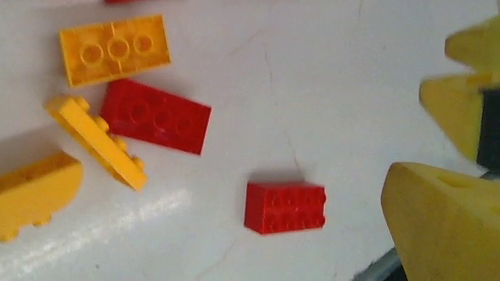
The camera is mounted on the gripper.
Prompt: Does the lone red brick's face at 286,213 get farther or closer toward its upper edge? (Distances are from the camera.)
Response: closer

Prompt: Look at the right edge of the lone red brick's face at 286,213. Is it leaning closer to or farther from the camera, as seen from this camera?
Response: farther from the camera

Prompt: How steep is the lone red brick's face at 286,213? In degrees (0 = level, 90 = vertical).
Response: 3 degrees

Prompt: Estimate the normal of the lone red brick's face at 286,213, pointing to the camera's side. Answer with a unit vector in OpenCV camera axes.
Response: (0.65, 0.08, -0.75)

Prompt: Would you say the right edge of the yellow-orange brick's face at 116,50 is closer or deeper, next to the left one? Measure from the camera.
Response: deeper

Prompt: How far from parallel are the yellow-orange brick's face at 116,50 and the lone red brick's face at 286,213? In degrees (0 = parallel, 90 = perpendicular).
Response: 4 degrees

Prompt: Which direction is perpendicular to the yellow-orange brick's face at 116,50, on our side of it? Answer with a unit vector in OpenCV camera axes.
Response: (0.66, 0.14, -0.74)

